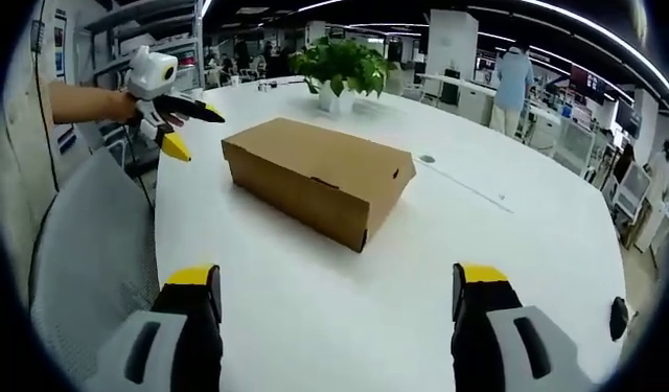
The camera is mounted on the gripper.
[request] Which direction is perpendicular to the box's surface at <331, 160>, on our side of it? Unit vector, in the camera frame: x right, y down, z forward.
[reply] [0.03, -0.79, -0.61]
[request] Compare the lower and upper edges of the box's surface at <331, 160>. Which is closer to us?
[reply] The lower edge.
